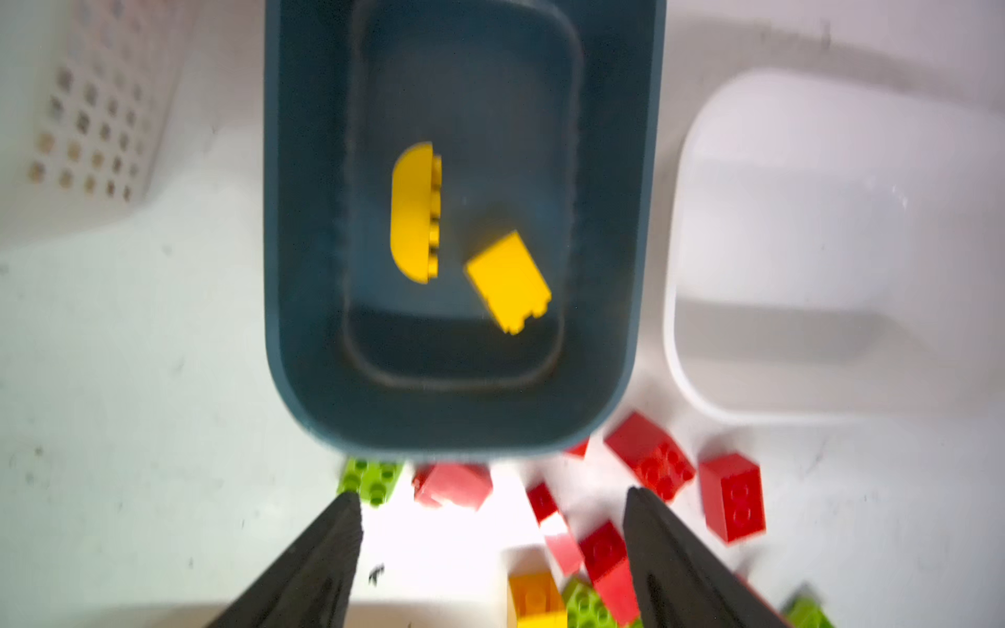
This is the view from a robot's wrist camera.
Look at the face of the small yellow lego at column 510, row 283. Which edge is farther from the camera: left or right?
Right

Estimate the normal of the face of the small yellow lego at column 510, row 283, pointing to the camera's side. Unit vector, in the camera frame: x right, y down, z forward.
[0.14, 0.10, -0.98]

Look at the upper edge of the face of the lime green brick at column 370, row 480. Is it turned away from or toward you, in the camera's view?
Toward

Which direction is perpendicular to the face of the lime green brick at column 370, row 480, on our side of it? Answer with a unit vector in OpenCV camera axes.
[0.18, 0.07, -0.98]

